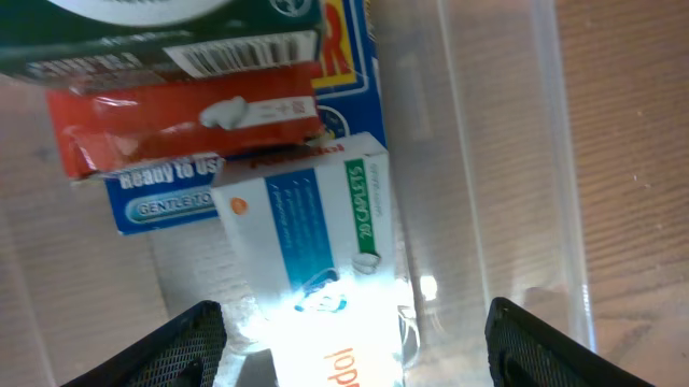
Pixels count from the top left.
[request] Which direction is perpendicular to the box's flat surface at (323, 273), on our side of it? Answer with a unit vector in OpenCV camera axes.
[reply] [0.18, 0.37, -0.91]
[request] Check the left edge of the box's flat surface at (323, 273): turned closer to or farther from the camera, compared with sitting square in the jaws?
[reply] Closer.
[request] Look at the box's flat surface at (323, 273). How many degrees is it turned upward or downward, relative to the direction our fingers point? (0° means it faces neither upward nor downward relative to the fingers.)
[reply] 4 deg up.
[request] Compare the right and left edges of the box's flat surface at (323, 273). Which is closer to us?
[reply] Left.
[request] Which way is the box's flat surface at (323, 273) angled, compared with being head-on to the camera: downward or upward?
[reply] Down.
